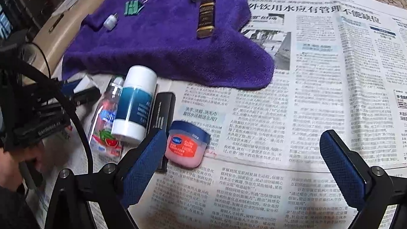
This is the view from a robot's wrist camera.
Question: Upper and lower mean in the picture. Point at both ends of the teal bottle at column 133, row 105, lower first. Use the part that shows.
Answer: column 125, row 144 and column 144, row 66

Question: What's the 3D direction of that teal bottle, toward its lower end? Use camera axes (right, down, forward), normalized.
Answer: [-0.08, 0.93, -0.36]

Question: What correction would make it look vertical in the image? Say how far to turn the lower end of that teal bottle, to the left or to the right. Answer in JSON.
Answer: {"turn": "right", "degrees": 14}

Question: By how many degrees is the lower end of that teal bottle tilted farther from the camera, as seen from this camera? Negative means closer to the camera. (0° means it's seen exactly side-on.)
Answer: -21

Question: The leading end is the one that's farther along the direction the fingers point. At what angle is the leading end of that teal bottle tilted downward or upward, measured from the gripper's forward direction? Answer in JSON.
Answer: {"direction": "up", "degrees": 42}

